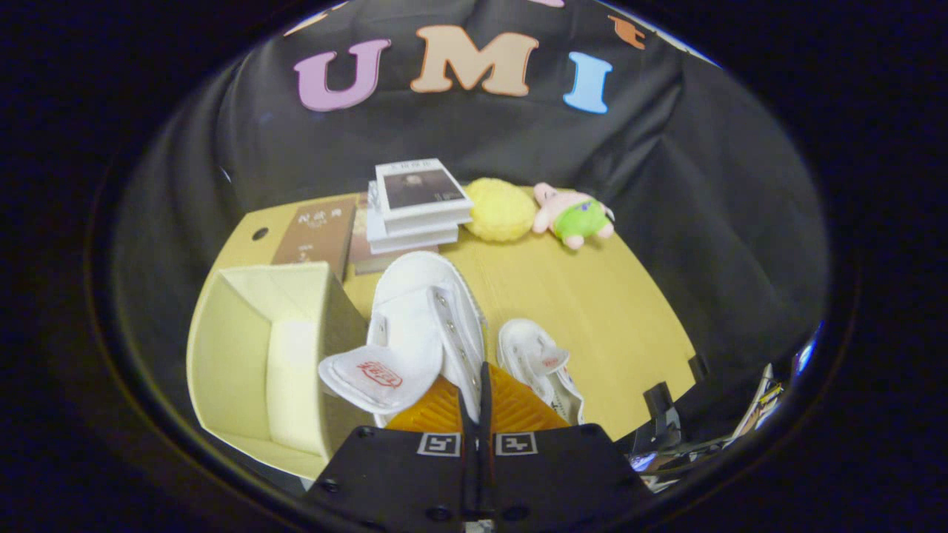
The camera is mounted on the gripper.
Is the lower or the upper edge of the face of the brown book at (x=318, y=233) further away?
upper
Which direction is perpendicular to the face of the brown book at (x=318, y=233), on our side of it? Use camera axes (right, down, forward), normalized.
[0.13, -0.68, -0.73]
